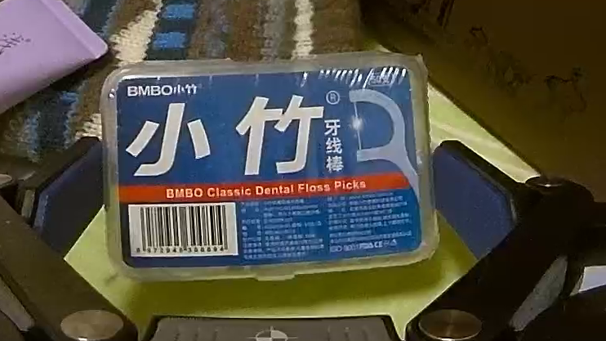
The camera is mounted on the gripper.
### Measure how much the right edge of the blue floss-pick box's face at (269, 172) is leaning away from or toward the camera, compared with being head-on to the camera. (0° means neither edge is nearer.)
2 degrees away.

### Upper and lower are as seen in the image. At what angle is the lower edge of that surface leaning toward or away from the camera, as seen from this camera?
2 degrees toward.

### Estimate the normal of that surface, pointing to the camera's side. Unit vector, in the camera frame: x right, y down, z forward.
x=0.09, y=-0.03, z=-1.00

